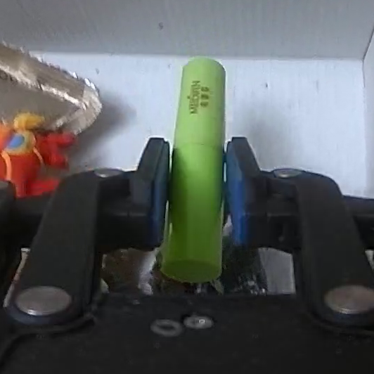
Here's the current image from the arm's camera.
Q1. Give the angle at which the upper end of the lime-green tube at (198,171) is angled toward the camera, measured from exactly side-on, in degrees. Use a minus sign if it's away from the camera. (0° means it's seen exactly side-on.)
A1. -34

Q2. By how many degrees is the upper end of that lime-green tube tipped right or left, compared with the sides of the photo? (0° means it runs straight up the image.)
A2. Right by 4°.

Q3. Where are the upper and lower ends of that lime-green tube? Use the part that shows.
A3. (207,58) and (190,283)

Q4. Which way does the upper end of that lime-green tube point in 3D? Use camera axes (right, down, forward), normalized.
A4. x=0.08, y=-0.86, z=0.50

